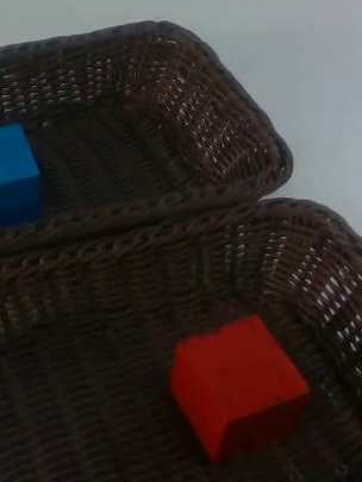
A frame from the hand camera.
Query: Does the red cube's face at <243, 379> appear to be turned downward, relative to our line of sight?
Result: no
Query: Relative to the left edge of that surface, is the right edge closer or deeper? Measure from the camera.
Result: deeper
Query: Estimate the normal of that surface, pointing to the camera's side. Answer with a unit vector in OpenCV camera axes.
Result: x=0.10, y=-0.62, z=-0.78
